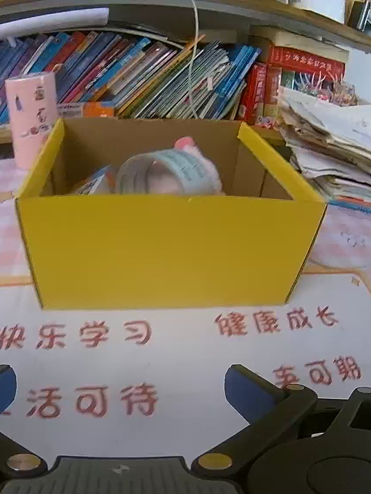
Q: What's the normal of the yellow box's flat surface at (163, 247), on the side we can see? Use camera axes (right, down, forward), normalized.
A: [0.16, 0.63, -0.76]
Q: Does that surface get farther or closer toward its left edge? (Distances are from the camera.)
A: closer
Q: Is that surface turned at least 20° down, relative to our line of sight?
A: yes
